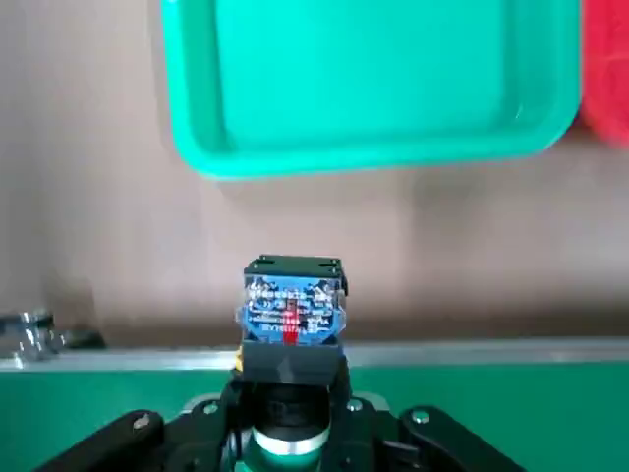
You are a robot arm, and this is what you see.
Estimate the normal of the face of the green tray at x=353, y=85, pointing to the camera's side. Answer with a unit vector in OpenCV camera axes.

x=-0.15, y=0.07, z=-0.99

